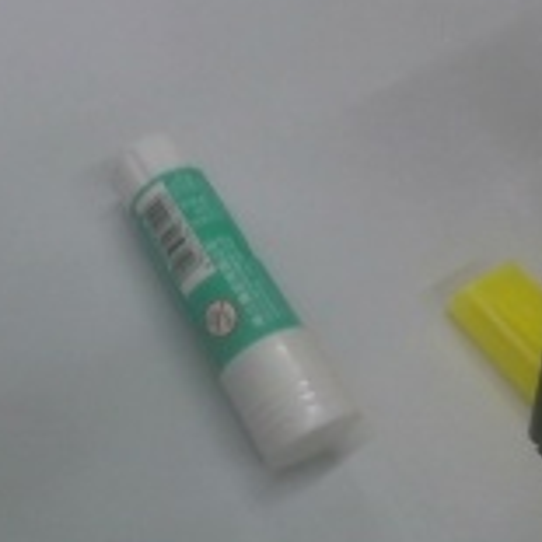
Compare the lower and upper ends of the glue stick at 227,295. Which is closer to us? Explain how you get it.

Ends: upper 136,142; lower 321,454
Axis, lower to upper (right, down, forward): x=-0.49, y=-0.79, z=0.37
Result: The lower end

